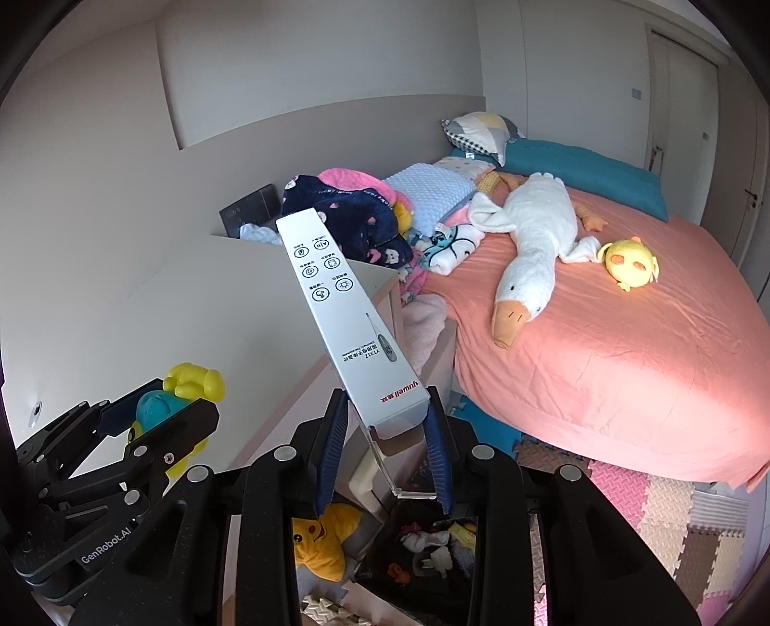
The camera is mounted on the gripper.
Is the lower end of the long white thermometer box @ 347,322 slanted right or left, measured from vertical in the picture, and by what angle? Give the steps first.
Ends: lower 406,431; upper 292,212
Result: 27 deg right.

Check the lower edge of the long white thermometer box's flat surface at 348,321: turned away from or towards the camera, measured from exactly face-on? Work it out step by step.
Normal (right, down, forward): x=0.00, y=-0.62, z=-0.78
Result: Towards the camera.

